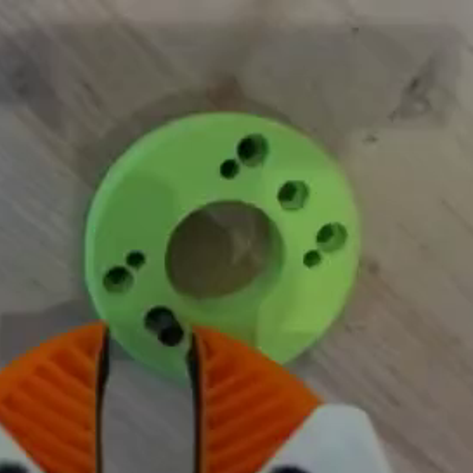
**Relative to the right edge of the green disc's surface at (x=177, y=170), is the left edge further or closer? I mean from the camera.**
Closer

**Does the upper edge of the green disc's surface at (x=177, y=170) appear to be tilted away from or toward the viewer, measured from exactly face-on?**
Toward the viewer

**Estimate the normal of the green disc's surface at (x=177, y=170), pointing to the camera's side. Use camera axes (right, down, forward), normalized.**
[0.23, 0.27, -0.94]

